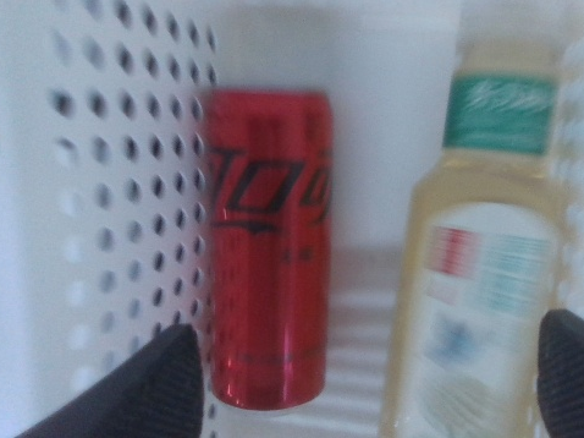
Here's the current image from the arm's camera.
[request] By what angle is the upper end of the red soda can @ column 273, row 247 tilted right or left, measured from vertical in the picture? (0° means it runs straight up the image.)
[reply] 2° right.
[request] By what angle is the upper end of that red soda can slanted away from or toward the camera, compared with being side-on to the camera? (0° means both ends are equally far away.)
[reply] 14° toward.
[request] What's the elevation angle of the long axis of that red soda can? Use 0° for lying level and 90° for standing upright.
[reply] 3°.
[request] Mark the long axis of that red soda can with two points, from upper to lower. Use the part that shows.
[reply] column 277, row 90 and column 268, row 409
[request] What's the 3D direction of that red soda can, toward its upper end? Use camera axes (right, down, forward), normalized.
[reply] x=0.03, y=-0.98, z=-0.17
